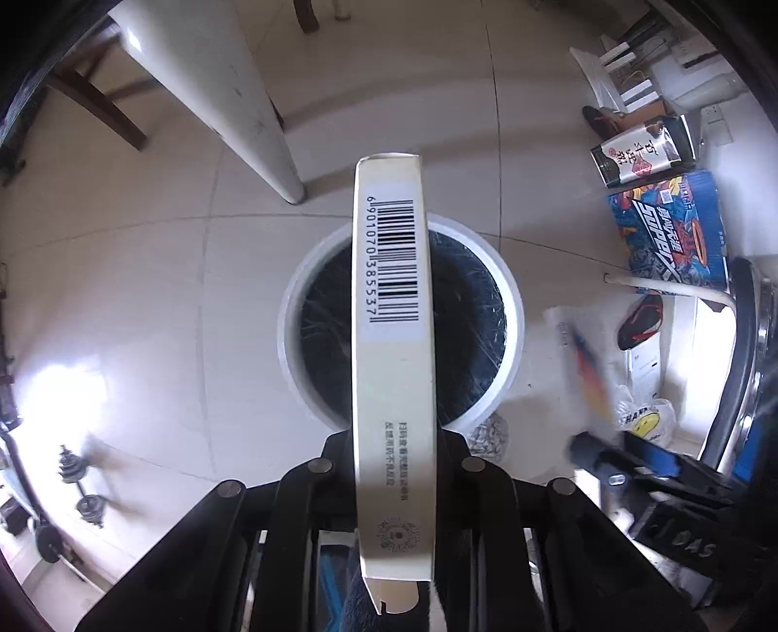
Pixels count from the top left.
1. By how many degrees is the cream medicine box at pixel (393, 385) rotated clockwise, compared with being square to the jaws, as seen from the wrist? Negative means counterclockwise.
-2
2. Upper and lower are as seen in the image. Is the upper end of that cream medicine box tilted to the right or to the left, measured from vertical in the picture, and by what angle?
Left by 1 degree
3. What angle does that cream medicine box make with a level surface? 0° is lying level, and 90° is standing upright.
15 degrees
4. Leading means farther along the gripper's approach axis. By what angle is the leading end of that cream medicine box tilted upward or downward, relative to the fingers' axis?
Up by 68 degrees
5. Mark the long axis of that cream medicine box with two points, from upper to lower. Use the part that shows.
(388, 154) and (397, 613)
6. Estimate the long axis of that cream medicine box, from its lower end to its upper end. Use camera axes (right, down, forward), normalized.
x=-0.02, y=-0.98, z=0.18
